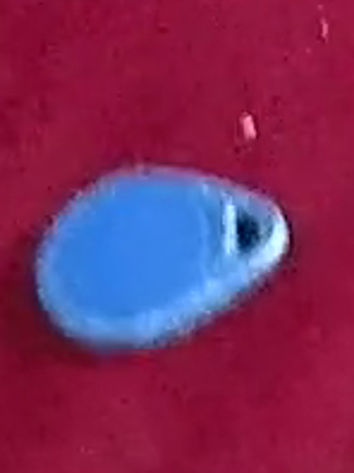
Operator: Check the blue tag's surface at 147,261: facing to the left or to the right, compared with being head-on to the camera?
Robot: To the left.
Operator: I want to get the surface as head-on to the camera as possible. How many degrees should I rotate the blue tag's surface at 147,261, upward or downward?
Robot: Turn it 36° downward.
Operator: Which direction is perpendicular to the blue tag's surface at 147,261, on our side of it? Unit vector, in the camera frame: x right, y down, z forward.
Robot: [-0.24, -0.58, -0.78]
